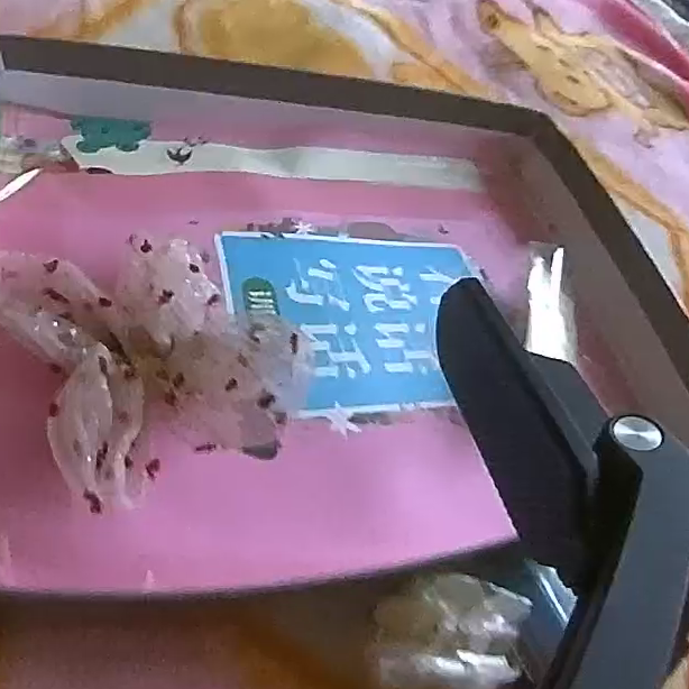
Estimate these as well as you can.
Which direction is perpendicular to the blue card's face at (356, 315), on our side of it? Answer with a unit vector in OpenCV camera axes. (0.39, -0.54, -0.75)
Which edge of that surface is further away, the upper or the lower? the upper edge
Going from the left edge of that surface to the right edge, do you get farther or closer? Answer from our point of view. farther
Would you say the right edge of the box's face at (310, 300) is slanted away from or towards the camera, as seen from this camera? away from the camera
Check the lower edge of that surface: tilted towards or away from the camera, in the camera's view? towards the camera
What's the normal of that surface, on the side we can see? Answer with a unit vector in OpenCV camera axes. (0.38, -0.55, -0.75)
